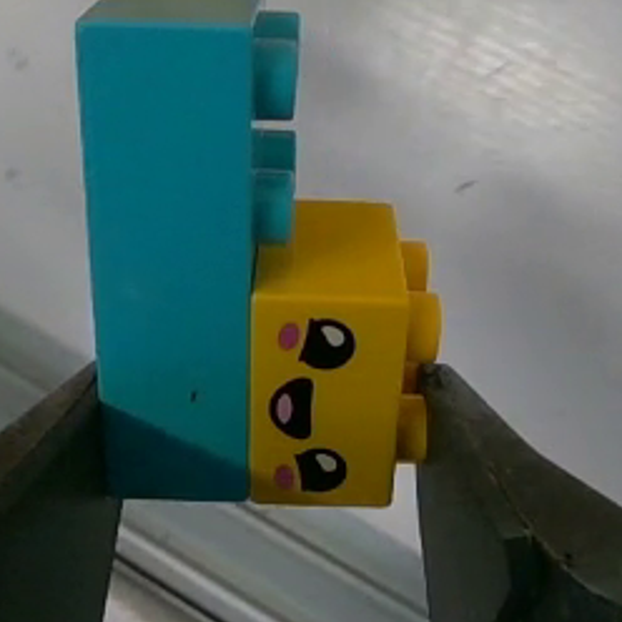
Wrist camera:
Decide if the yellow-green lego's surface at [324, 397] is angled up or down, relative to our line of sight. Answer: Down
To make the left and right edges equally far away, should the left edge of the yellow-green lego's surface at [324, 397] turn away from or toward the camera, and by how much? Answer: Turn it away from the camera by 2 degrees
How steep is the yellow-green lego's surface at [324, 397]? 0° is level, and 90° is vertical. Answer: 28 degrees
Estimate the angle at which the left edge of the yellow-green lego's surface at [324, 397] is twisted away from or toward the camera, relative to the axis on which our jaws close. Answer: Toward by 1 degree
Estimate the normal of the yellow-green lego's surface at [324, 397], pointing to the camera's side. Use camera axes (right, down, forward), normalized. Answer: (0.02, 0.44, -0.90)
